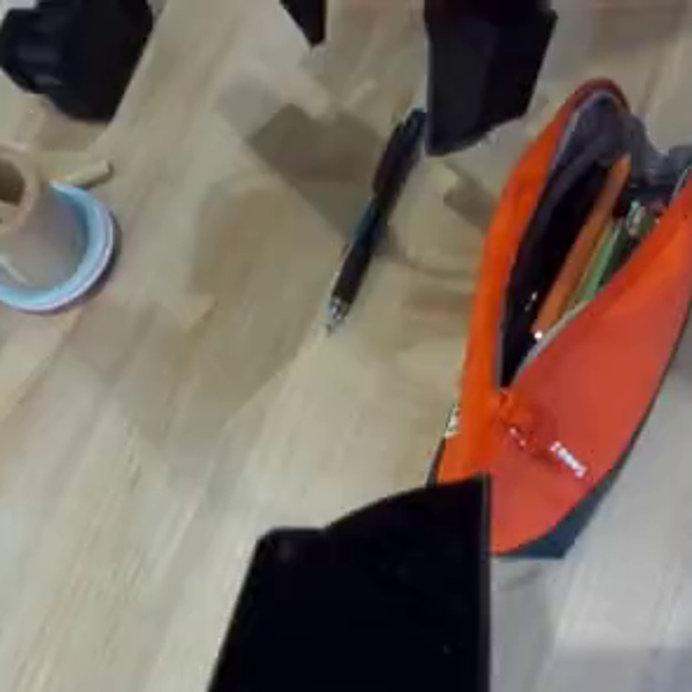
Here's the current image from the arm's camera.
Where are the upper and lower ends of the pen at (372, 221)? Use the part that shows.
(419, 108) and (328, 330)
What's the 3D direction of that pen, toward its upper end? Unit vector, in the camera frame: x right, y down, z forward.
[0.36, -0.88, 0.31]
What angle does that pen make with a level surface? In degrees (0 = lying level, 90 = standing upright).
0 degrees
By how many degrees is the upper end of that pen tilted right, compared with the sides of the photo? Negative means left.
22
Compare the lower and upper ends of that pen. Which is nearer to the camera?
lower
